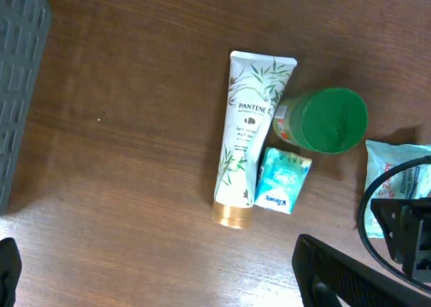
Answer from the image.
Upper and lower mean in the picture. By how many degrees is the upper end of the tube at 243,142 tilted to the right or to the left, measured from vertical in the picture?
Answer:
right by 12°
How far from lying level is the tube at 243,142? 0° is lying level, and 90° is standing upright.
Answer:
6°
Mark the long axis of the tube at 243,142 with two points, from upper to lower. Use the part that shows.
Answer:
261,53 and 226,226
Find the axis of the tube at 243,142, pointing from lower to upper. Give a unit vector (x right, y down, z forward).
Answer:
x=0.19, y=-0.98, z=-0.01
